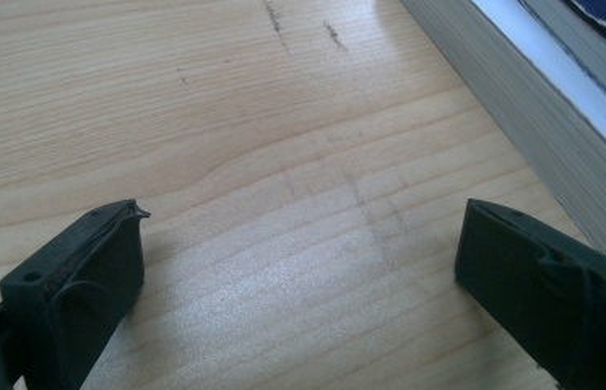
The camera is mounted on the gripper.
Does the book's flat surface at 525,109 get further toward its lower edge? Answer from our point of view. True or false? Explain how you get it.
Normal (right, down, forward): (-0.92, 0.28, -0.26)
Result: True.
